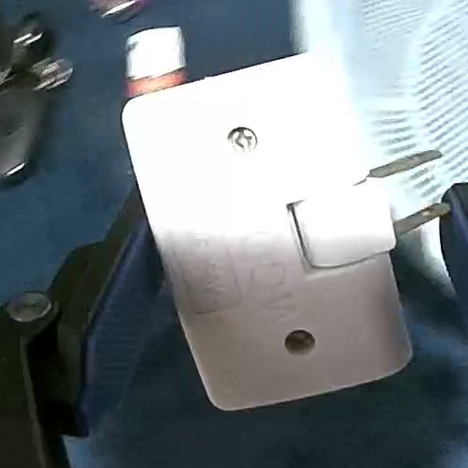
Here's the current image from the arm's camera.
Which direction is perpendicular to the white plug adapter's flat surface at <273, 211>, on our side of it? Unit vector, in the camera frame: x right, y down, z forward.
[-0.06, 0.11, -0.99]

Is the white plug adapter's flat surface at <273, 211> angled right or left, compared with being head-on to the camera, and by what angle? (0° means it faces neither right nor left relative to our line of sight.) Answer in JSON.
{"direction": "none", "degrees": 0}

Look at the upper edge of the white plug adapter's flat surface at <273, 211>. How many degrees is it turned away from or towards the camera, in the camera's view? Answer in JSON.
{"direction": "towards", "degrees": 4}

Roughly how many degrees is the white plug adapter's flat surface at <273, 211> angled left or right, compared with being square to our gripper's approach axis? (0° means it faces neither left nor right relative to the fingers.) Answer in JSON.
{"direction": "right", "degrees": 4}

